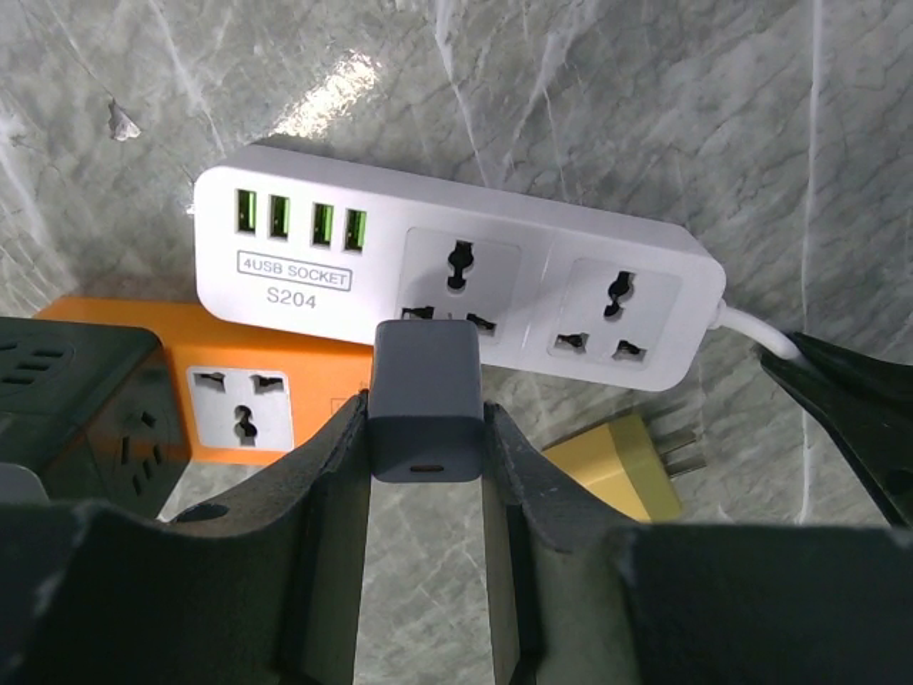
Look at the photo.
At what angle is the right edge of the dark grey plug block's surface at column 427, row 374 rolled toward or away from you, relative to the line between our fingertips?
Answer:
1° away
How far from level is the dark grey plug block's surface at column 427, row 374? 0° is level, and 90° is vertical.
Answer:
73°
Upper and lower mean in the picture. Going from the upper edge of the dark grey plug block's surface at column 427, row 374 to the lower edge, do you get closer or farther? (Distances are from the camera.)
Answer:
closer
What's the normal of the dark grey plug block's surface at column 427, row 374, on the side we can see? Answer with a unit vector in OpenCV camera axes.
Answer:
(0.02, -0.70, -0.72)
